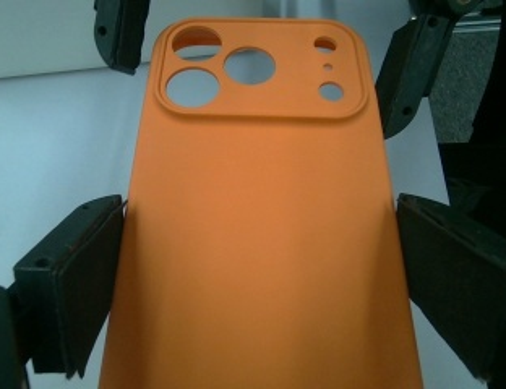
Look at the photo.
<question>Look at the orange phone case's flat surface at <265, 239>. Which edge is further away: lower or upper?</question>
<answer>The upper edge</answer>
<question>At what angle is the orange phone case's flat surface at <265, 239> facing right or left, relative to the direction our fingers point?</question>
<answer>Left by 1 deg</answer>
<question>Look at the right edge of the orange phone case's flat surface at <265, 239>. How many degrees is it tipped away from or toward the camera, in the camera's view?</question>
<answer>Away from the camera by 6 deg</answer>
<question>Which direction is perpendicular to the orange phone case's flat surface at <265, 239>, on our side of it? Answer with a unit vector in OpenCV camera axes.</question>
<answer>x=0.07, y=-0.38, z=-0.92</answer>
